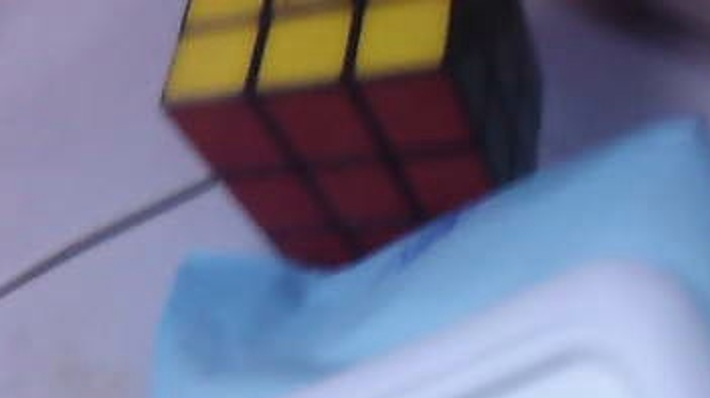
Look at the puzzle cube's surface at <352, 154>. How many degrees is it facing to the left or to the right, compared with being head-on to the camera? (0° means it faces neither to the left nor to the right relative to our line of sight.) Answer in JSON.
{"direction": "left", "degrees": 11}
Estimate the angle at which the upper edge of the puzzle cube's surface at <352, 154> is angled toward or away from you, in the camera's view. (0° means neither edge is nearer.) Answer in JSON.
{"direction": "toward", "degrees": 43}
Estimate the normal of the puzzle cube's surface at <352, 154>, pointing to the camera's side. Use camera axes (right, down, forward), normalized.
x=-0.14, y=0.70, z=-0.70
